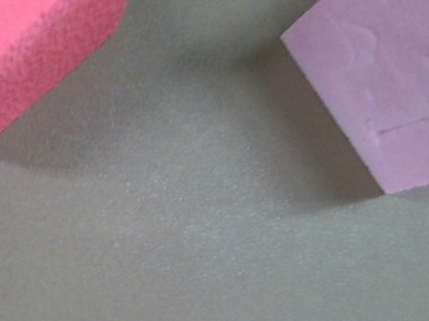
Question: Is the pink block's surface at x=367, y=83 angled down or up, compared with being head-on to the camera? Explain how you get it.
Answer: Normal (right, down, forward): (-0.74, 0.54, -0.40)
Result: down

